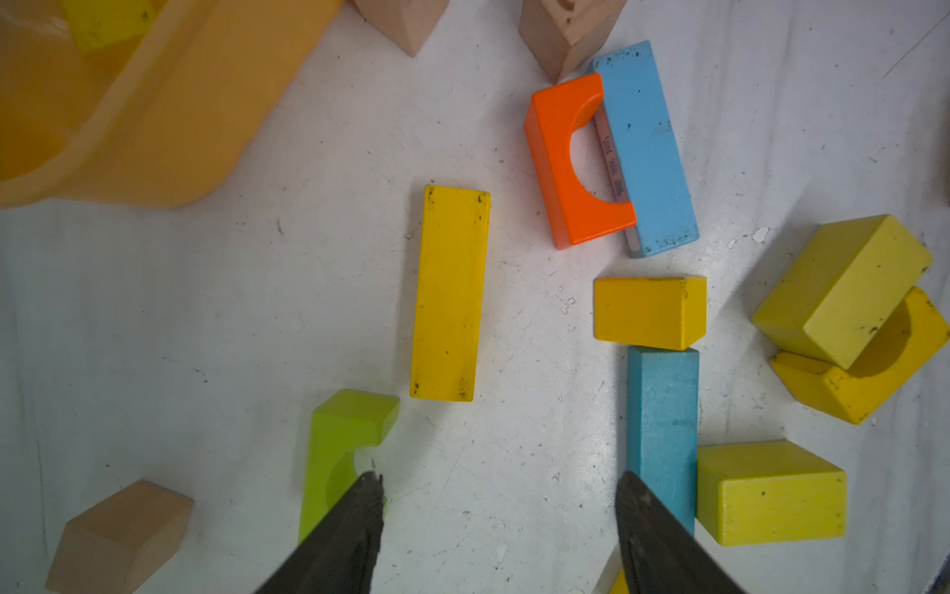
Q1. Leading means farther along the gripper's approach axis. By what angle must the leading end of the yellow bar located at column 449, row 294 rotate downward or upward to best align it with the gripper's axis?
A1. turn it downward by 67°

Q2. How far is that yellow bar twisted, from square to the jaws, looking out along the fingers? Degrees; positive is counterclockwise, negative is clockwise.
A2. -6

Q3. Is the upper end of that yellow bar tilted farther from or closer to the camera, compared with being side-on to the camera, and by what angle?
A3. closer to the camera by 5°

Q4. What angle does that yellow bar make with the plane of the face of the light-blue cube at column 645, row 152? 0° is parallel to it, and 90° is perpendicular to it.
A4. 1°

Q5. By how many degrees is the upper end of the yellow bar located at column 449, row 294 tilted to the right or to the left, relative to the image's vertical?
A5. to the right by 5°

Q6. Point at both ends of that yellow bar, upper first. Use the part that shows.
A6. column 458, row 188 and column 441, row 400

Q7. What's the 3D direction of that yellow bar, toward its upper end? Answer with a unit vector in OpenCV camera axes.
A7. (0.09, -0.99, -0.08)

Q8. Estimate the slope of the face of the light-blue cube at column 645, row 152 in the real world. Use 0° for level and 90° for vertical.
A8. 1°

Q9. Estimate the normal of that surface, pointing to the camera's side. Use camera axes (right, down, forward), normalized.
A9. (0.02, 0.07, -1.00)

